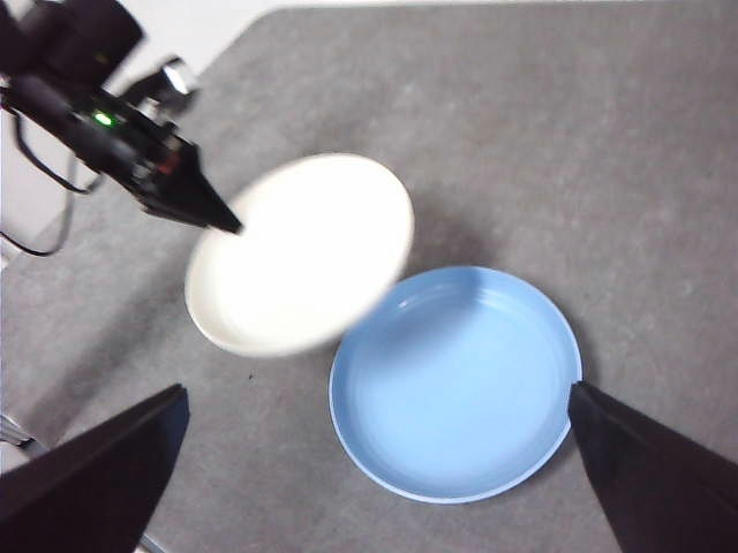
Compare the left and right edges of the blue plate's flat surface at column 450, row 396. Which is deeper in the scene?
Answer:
the left edge
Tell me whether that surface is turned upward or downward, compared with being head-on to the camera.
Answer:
upward
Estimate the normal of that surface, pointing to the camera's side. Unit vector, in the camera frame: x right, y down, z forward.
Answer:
x=-0.27, y=-0.55, z=-0.79
